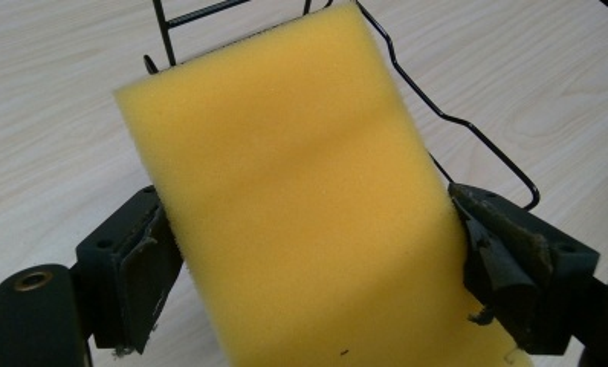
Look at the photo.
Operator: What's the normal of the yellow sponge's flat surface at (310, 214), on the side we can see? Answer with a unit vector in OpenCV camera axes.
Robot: (0.16, -0.06, -0.99)
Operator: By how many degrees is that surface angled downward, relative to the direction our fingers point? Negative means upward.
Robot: -21
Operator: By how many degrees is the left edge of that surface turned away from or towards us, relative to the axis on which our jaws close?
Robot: 6° towards us
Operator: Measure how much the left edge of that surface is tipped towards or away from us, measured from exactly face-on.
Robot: 10° towards us
